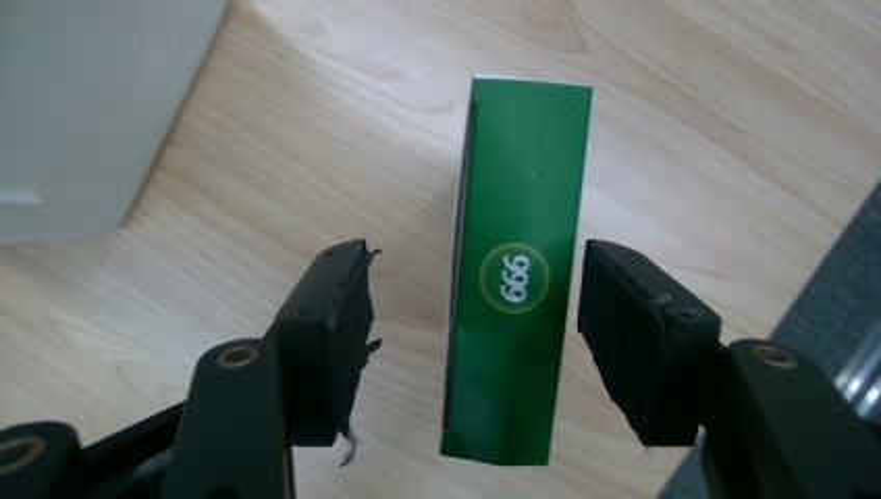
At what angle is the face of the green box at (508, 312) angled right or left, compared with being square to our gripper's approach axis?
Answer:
4 degrees left.
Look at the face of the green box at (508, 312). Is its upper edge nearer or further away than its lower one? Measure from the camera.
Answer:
Nearer.
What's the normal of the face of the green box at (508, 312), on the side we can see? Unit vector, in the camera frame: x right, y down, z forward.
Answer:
(-0.06, 0.08, -1.00)
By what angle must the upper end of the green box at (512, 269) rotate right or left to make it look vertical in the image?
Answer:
Turn it 5 degrees left.
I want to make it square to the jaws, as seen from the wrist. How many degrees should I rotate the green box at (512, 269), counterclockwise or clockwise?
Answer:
Turn it 4 degrees counterclockwise.
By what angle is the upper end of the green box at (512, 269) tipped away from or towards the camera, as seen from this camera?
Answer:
7 degrees towards the camera.
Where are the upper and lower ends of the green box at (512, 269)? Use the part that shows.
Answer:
(529, 79) and (495, 463)
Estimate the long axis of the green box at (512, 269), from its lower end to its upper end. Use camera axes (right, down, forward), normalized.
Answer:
(0.08, -0.99, -0.07)
